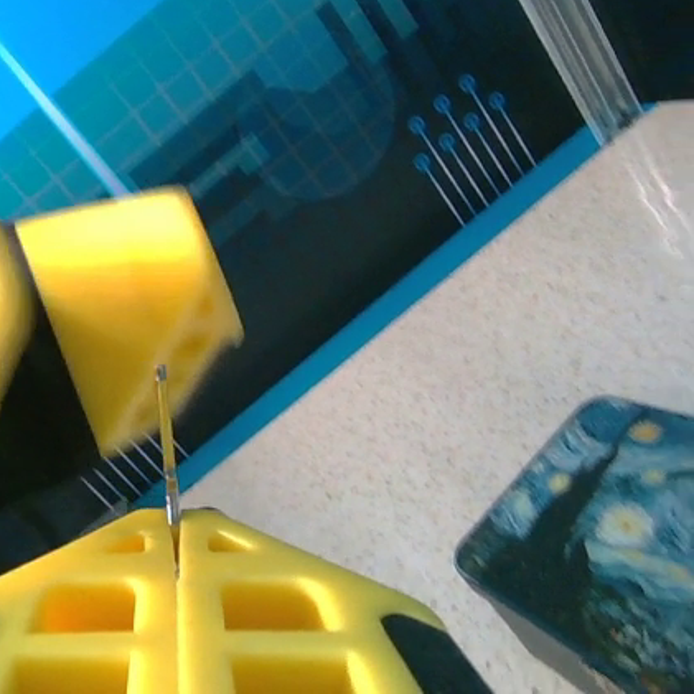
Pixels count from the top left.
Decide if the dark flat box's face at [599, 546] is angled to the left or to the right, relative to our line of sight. left
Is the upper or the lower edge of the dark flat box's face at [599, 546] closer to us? lower
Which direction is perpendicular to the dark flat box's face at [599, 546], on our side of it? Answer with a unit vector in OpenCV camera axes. x=-0.53, y=-0.70, z=-0.48
